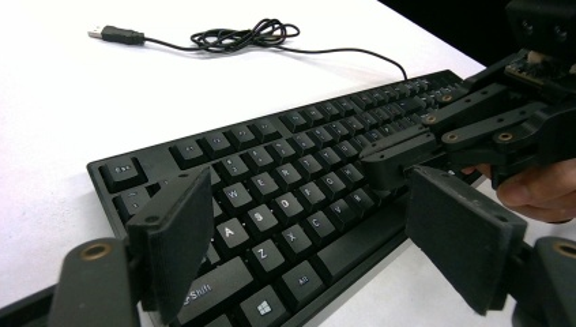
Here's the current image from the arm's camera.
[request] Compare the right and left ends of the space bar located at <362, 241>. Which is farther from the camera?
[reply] The right end.
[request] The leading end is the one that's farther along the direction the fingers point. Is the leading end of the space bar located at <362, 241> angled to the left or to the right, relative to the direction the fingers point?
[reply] To the right.
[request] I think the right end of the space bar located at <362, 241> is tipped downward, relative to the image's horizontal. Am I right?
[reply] No.
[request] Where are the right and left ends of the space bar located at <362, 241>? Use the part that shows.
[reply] <406, 209> and <318, 273>
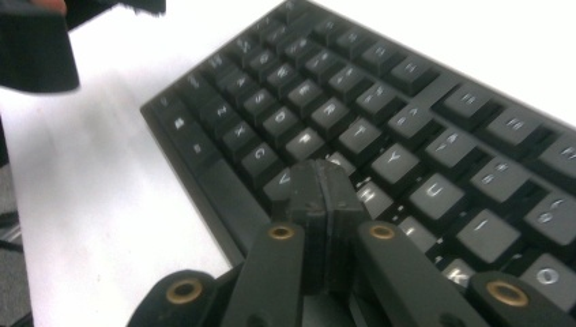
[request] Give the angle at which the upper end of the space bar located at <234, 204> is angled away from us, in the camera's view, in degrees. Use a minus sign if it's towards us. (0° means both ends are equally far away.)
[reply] 34
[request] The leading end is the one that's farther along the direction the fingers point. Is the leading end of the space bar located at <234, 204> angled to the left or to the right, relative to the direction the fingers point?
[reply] To the left.
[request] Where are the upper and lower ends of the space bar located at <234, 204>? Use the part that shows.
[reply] <207, 166> and <261, 243>
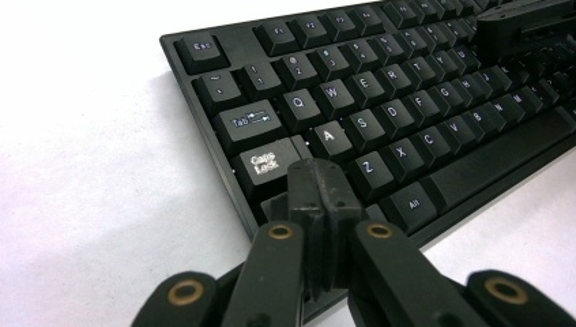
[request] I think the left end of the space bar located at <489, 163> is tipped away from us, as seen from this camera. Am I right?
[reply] No.
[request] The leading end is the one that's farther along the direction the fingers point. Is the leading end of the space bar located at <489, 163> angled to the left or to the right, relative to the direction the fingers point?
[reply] To the right.
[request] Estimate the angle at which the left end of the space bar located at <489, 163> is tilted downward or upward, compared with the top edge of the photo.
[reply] 30° downward.
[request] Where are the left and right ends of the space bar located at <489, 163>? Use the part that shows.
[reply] <428, 198> and <566, 119>
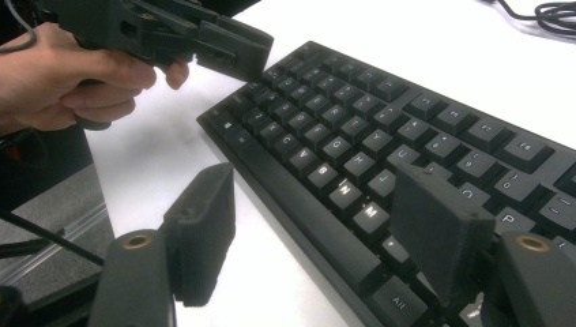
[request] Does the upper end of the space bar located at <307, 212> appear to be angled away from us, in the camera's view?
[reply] Yes.
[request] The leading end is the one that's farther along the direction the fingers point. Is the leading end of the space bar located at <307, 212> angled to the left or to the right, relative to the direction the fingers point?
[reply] To the left.
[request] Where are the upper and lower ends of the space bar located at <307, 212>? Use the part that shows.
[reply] <247, 148> and <372, 283>
